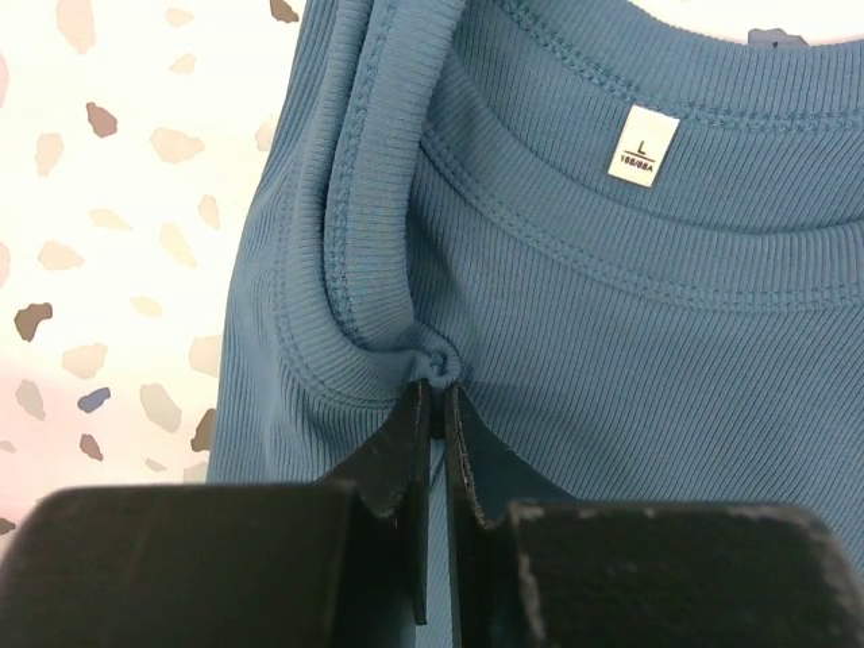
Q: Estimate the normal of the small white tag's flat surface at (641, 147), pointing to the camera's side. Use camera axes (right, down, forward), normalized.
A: x=-0.27, y=0.25, z=-0.93
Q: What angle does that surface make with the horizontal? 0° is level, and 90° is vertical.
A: 3°
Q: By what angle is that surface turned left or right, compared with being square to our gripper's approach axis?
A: 17° left
